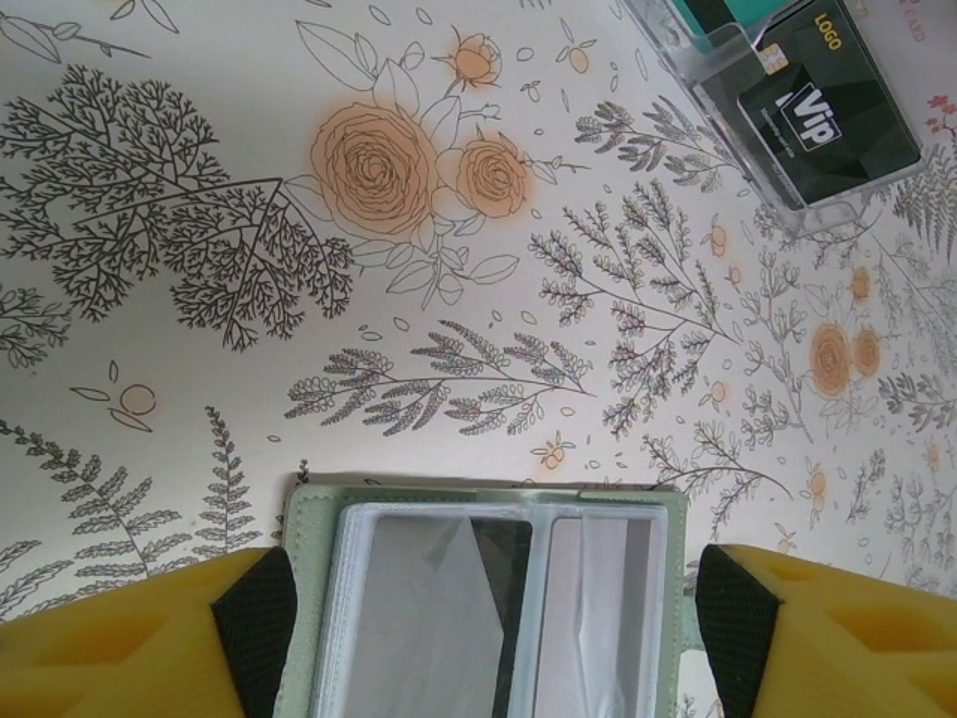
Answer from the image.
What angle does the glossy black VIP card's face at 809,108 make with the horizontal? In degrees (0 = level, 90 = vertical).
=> 74°.
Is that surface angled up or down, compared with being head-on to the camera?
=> Down.
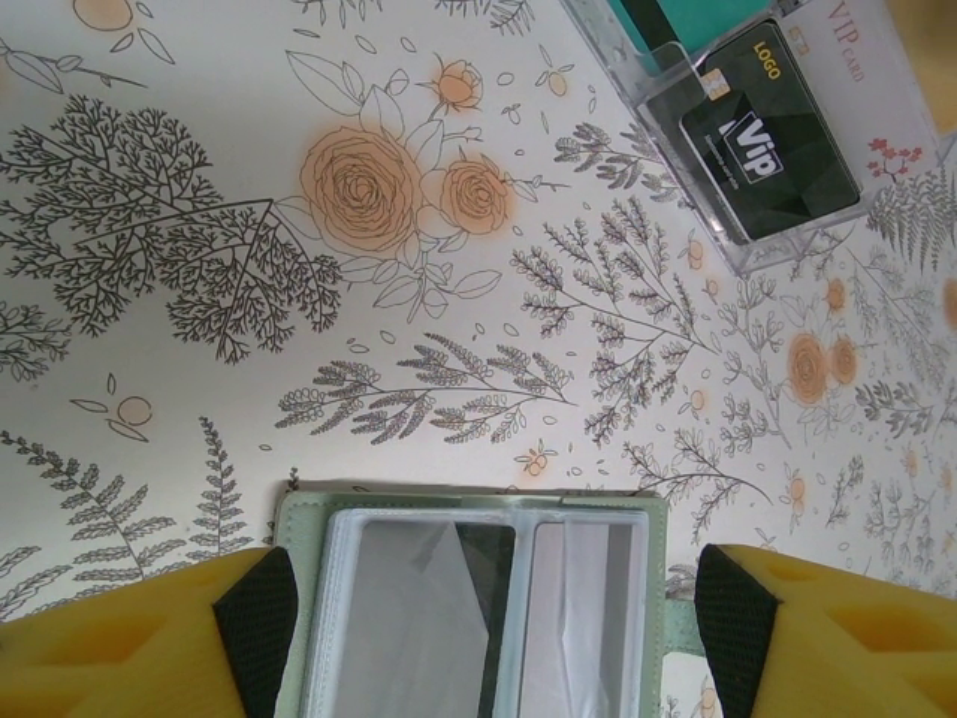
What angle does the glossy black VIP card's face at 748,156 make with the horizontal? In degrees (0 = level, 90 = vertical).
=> 71°.
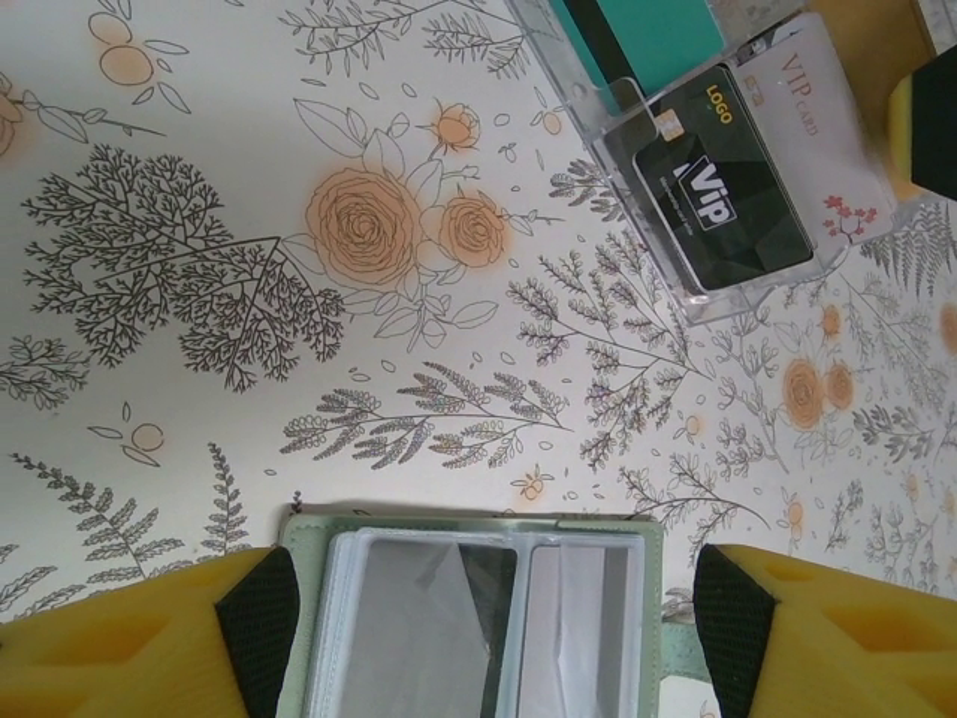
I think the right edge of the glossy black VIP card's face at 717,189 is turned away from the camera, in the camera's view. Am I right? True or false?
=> False.
